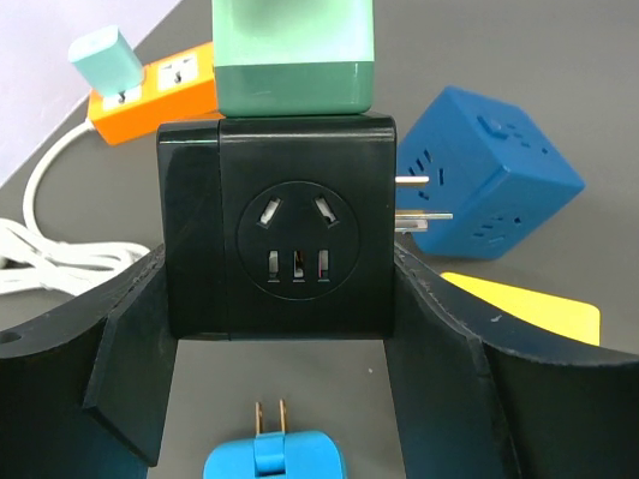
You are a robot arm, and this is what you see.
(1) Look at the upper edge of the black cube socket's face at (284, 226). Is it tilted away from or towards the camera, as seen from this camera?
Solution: towards
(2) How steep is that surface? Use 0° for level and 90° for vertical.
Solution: 45°
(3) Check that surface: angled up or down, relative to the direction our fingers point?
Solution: up
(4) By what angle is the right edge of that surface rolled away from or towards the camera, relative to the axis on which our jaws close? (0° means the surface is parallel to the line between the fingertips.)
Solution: 1° towards
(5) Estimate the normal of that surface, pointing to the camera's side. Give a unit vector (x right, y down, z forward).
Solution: [0.06, 0.24, -0.97]
